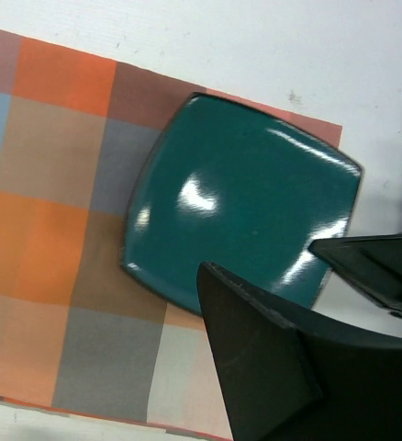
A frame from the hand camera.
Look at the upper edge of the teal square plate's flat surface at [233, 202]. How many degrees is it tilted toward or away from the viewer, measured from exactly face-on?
away by 5 deg
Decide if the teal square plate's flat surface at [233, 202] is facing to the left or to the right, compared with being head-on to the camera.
right
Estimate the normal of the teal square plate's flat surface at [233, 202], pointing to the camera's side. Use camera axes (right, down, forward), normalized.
[0.22, -0.03, -0.98]
